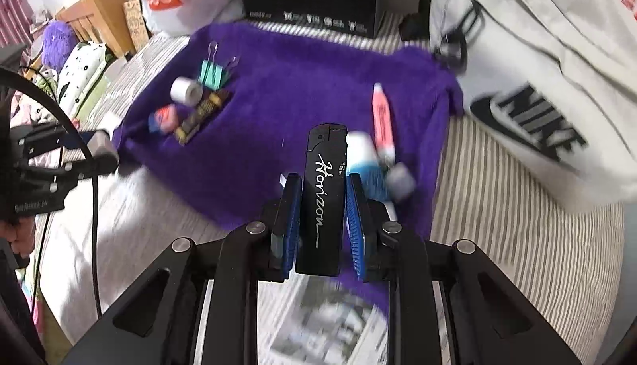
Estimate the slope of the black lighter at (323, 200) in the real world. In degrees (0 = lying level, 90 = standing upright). 7°.
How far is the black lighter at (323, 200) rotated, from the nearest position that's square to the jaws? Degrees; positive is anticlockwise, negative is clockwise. -6
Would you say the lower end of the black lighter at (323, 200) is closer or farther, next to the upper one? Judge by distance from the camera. Closer.
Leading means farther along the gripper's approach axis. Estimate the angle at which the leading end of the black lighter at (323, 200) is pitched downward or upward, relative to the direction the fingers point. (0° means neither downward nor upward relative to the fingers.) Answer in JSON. {"direction": "up", "degrees": 47}
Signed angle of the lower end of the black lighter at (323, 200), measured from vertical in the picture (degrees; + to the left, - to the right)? 4
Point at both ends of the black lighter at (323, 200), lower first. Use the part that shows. (317, 275) and (328, 123)
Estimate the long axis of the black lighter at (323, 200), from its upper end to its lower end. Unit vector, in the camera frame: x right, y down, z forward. [-0.08, 0.97, -0.22]
